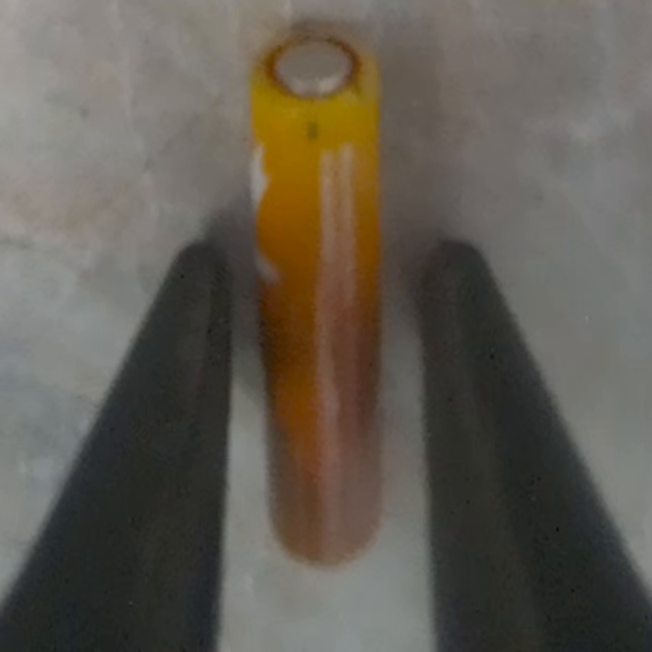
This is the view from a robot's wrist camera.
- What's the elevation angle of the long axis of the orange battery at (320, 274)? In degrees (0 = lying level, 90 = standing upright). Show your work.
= Ends: upper (313, 32); lower (328, 564)
Axis, lower to upper (right, down, forward): (-0.03, -0.78, -0.63)
Up: (-0.01, 0.71, -0.71)
Result: 6°
